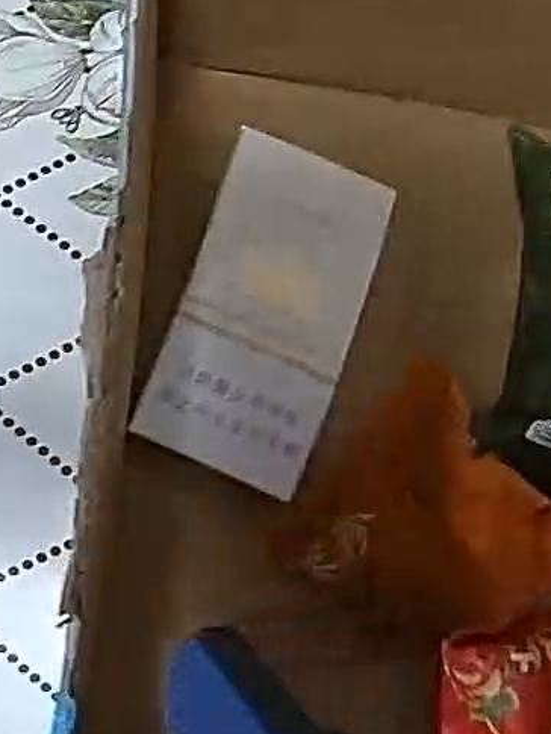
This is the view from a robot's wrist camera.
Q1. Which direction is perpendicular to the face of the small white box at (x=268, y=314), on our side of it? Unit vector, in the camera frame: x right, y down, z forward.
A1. [0.23, -0.12, -0.97]

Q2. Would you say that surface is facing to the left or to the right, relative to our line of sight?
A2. to the right

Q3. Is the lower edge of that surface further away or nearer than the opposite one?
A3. nearer

